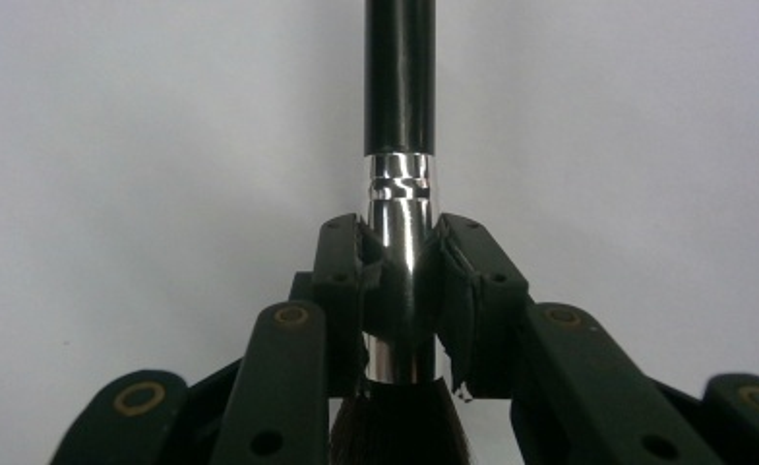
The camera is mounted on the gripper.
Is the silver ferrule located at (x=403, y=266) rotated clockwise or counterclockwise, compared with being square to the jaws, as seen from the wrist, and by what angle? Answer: Counterclockwise by 1°.
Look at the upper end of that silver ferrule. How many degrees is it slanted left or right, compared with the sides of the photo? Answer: Left by 1°.
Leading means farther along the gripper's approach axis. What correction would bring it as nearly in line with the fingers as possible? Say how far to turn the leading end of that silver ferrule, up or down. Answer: Turn it down by 70°.
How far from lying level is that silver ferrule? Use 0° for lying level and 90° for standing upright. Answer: 0°.
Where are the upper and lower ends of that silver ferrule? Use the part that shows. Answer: (x=401, y=153) and (x=404, y=383)
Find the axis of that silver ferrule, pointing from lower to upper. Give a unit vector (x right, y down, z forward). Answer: (-0.01, -1.00, 0.04)
